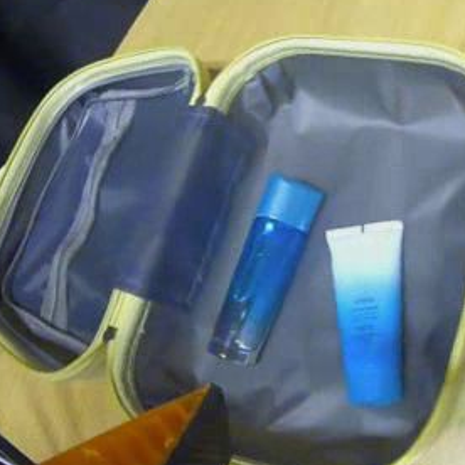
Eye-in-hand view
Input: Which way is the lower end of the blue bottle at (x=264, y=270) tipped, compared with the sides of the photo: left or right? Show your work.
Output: Ends: lower (x=232, y=361); upper (x=297, y=180)
Result: left
